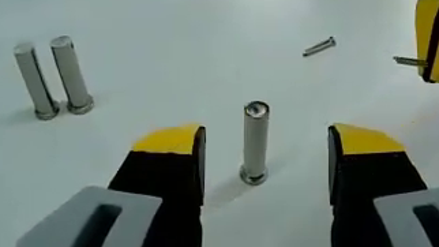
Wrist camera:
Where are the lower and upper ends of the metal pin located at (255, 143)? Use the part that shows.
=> (253, 185) and (258, 101)
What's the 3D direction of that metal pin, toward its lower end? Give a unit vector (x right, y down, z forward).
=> (0.02, 0.71, 0.70)
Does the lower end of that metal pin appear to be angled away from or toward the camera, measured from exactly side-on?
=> Away from the camera.
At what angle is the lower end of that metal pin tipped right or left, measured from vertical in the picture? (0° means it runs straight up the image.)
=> Left by 4°.
